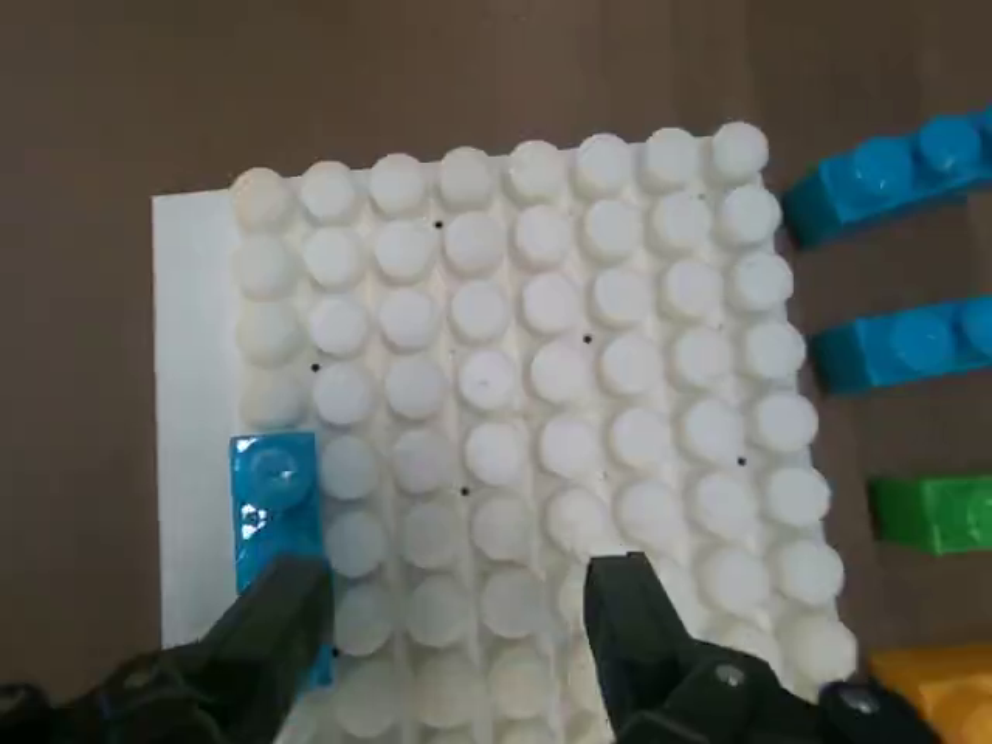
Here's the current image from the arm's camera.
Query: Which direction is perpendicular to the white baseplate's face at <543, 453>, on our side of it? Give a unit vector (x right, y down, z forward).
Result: (0.00, -0.14, -0.99)
